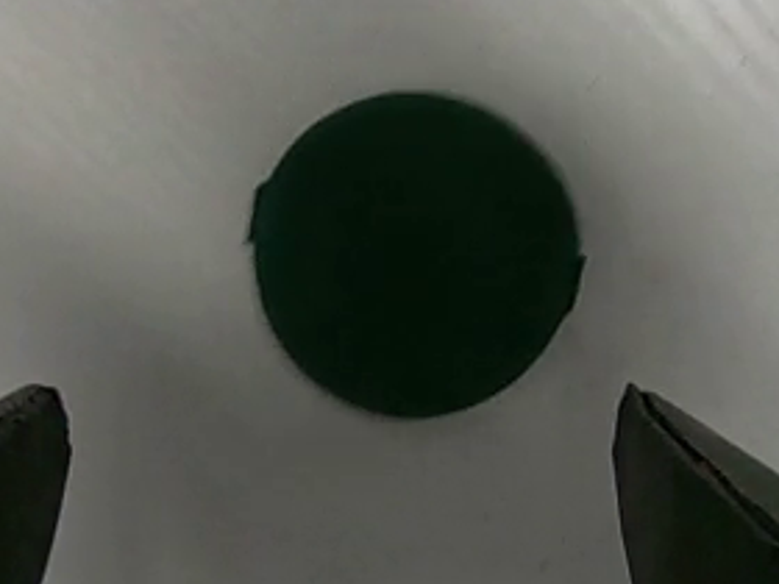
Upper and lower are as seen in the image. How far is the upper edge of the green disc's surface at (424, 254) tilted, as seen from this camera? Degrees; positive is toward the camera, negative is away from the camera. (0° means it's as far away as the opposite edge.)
15
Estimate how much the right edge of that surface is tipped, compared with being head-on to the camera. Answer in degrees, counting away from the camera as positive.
-2
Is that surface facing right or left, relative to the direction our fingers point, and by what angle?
left by 5 deg
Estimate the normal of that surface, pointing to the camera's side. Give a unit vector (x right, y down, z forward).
(-0.07, 0.29, -0.95)
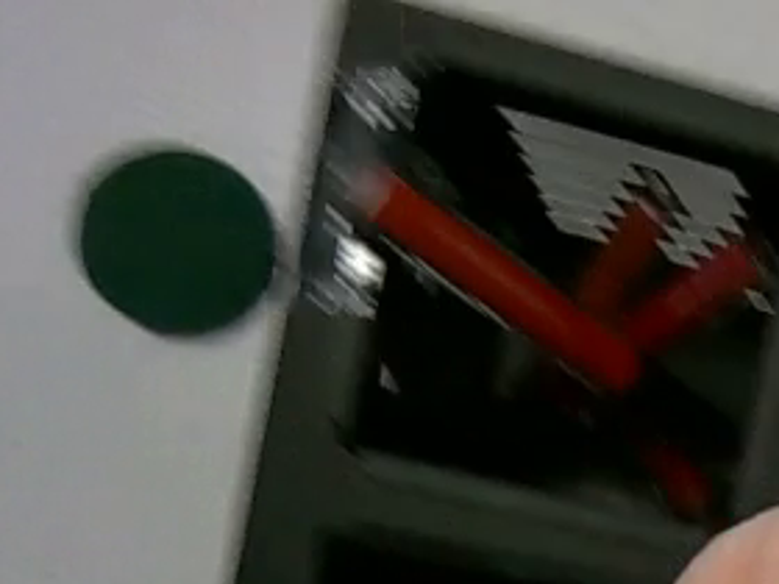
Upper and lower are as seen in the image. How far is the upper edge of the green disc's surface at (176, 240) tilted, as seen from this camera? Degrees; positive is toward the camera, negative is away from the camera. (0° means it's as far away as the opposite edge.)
-17
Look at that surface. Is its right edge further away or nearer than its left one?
nearer
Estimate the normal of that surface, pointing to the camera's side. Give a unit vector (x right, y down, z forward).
(-0.27, -0.25, -0.93)
